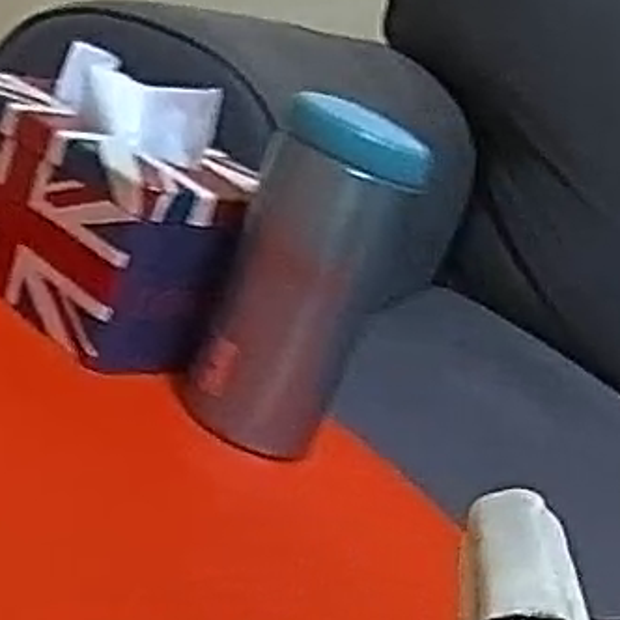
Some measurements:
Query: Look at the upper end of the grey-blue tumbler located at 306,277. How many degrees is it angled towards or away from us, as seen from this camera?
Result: 15 degrees towards.
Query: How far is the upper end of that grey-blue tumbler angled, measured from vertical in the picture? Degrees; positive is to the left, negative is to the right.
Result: -22
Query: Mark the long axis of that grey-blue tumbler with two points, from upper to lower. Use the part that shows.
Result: 371,109 and 236,444
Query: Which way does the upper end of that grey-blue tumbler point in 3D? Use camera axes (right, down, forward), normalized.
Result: x=0.39, y=-0.87, z=-0.28
